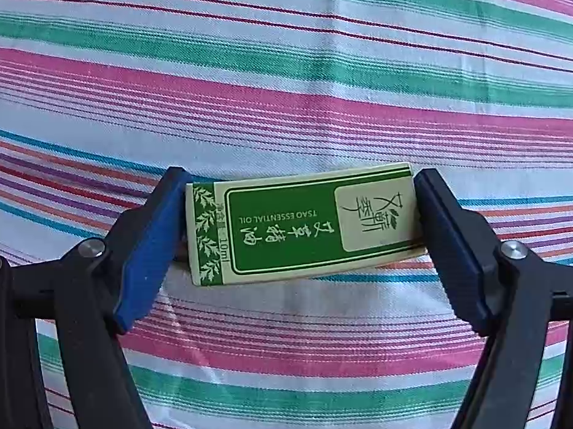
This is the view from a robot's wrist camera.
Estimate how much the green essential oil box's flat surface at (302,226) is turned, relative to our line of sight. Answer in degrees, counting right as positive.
3
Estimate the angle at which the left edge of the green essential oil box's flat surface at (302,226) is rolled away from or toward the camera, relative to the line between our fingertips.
toward the camera by 3°
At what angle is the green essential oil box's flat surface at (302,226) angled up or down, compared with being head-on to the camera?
up by 4°
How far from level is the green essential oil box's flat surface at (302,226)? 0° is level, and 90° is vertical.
4°
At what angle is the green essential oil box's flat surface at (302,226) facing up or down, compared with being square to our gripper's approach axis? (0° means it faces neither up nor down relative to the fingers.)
up by 42°
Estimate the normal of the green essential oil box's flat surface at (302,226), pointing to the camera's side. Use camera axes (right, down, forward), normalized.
[0.02, -0.09, -1.00]
